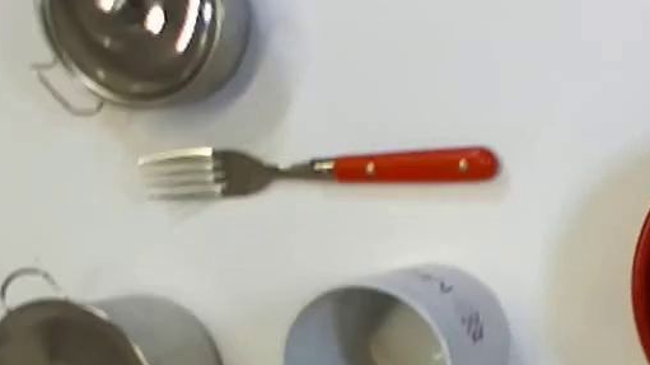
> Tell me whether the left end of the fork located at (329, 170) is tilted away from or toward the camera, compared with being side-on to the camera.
Away.
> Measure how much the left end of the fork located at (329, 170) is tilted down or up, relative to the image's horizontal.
Down by 2 degrees.
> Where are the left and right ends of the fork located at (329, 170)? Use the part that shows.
(140, 177) and (499, 164)
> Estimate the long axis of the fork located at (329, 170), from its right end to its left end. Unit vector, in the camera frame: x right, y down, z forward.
(-0.85, 0.07, 0.53)
